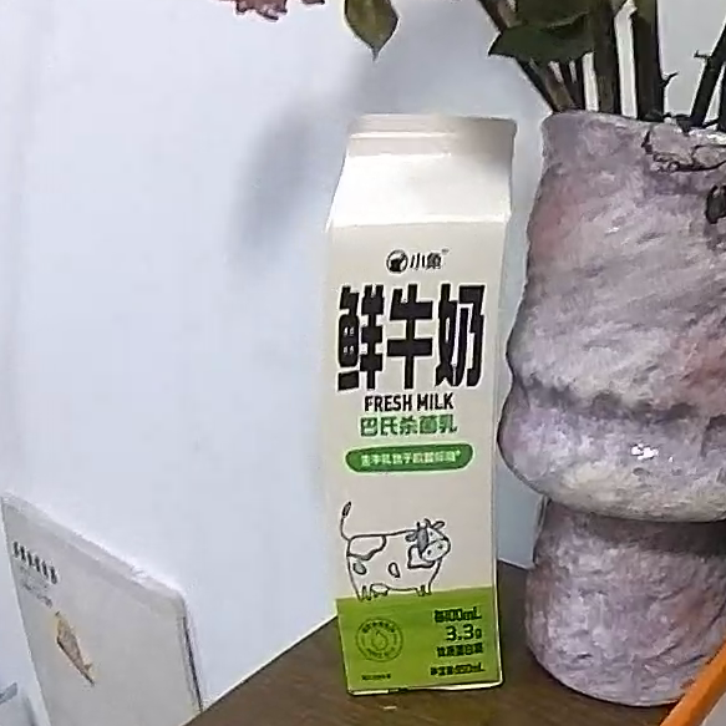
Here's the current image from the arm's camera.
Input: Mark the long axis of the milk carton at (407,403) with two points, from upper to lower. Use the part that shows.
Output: (429,114) and (423,694)
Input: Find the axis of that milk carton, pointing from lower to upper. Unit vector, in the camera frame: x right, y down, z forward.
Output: (-0.02, -0.98, -0.21)
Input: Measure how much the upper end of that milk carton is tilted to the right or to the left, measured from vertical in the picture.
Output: right by 1 degree
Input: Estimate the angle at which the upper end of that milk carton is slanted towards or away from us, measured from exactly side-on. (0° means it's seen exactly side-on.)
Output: towards by 16 degrees
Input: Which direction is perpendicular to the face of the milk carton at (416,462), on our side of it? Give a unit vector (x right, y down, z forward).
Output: (-0.11, 0.24, -0.96)
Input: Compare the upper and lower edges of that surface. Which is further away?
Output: lower
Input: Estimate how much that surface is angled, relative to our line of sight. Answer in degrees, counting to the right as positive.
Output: -3
